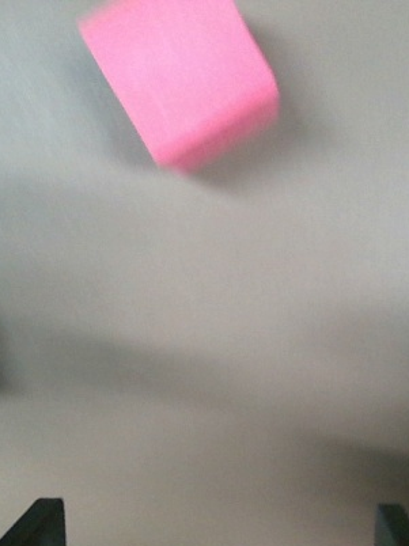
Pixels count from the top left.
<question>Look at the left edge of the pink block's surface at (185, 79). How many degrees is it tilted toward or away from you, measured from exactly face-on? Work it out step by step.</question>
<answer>Normal (right, down, forward): [-0.12, 0.10, -0.99]
Result: 9 degrees away from me</answer>
